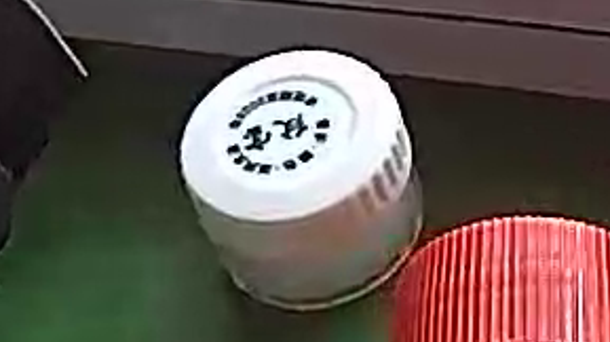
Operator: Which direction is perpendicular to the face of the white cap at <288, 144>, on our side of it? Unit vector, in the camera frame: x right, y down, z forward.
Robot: [-0.23, -0.60, -0.76]
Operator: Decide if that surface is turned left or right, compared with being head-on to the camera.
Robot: left
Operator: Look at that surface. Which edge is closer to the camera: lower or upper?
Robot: the lower edge
